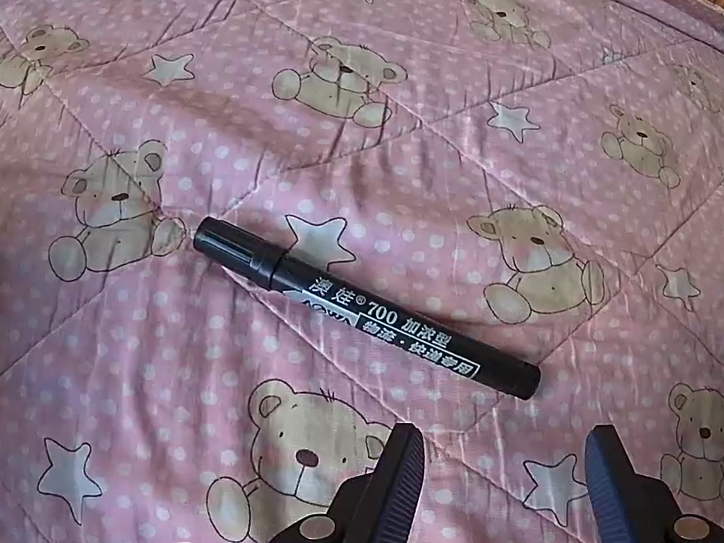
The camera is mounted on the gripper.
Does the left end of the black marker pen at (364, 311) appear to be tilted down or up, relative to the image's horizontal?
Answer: up
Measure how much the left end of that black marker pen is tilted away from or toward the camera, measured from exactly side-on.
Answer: 1 degree away
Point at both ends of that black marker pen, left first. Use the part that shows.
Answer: (196, 228) and (537, 389)
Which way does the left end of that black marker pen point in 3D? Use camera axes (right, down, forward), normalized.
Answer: (-0.90, -0.43, 0.05)
